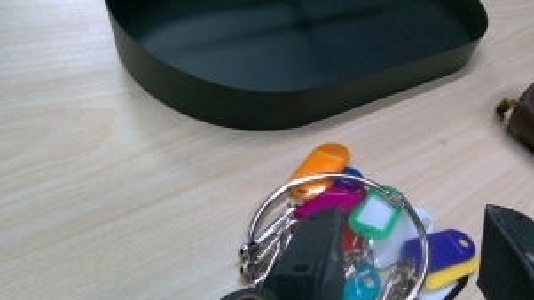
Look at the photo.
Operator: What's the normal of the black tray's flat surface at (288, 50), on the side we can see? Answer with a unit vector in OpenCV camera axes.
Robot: (0.10, -0.64, -0.76)
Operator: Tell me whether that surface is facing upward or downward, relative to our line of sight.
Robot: Up
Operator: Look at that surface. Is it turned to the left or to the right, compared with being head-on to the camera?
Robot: Right
